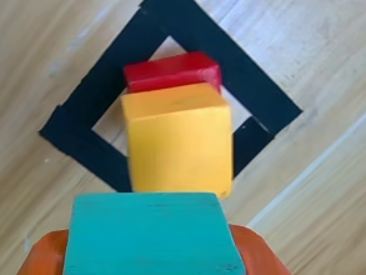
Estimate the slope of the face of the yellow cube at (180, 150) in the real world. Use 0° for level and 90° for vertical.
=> 3°
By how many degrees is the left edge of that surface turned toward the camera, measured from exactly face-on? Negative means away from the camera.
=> 7
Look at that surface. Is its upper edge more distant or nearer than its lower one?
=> Nearer
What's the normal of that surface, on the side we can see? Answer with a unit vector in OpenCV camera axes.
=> x=0.12, y=0.29, z=-0.95
